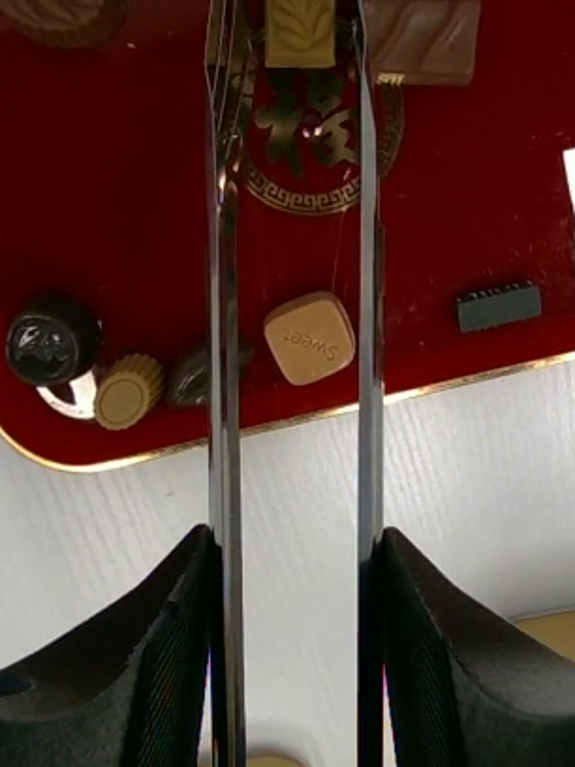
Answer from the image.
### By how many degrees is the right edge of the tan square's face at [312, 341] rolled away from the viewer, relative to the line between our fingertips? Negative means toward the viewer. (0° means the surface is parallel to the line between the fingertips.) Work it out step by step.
Normal (right, down, forward): [-0.02, 0.26, -0.97]
Line between the fingertips: [1.00, 0.00, -0.02]
Result: 0

